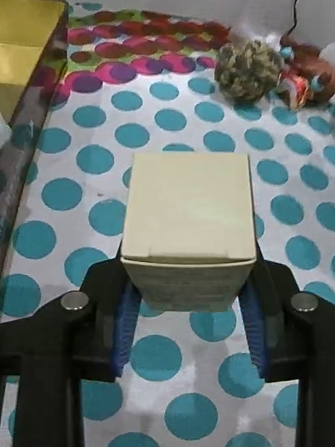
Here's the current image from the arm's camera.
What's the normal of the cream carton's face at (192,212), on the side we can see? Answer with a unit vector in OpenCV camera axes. [-0.01, -0.41, -0.91]
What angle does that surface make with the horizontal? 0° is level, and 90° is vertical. 12 deg
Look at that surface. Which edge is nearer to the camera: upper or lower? Lower
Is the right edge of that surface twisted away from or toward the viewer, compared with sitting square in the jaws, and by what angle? 1 deg away
